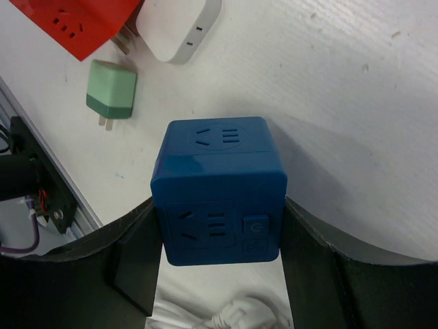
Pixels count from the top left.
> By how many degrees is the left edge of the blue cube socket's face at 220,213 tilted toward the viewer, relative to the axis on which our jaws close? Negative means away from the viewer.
1
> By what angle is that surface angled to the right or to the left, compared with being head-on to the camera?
0°
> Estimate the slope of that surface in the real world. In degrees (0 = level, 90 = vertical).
39°
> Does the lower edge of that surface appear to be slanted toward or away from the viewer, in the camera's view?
Away from the viewer
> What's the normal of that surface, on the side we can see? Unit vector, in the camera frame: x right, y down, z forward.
[-0.01, 0.46, -0.89]
